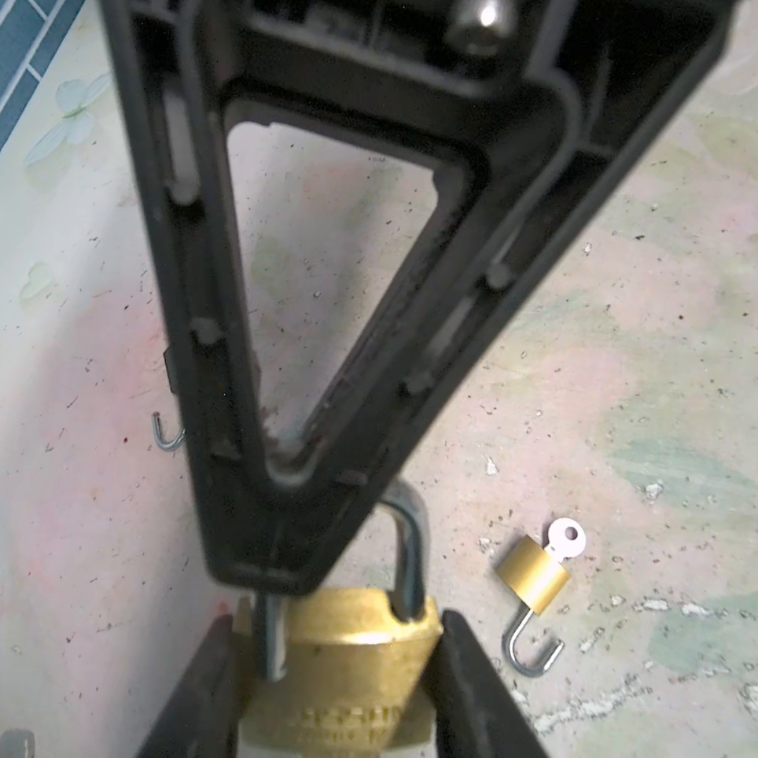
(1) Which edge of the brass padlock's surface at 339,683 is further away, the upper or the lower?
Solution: lower
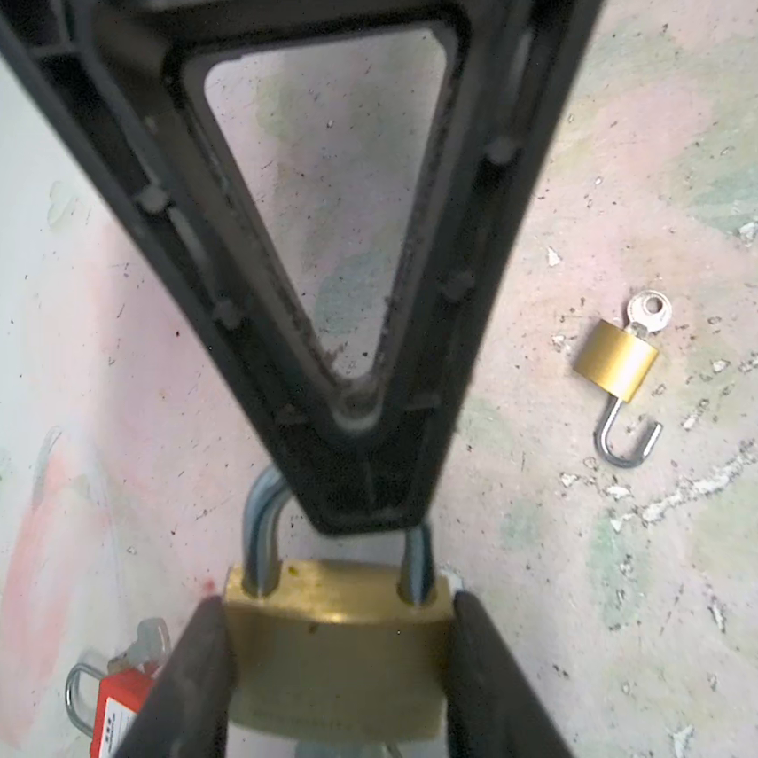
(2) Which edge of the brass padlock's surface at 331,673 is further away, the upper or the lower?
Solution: lower
